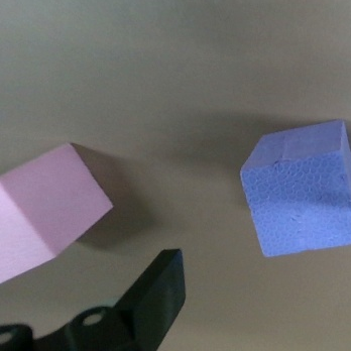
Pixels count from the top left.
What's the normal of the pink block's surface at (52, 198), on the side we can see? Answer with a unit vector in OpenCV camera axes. x=0.72, y=-0.35, z=-0.60
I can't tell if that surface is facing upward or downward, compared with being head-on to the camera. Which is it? Upward.
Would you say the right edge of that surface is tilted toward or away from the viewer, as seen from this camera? Away from the viewer.
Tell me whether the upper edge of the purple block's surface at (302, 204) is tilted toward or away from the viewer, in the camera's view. Toward the viewer.
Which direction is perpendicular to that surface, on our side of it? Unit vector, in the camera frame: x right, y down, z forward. x=-0.39, y=0.37, z=-0.84
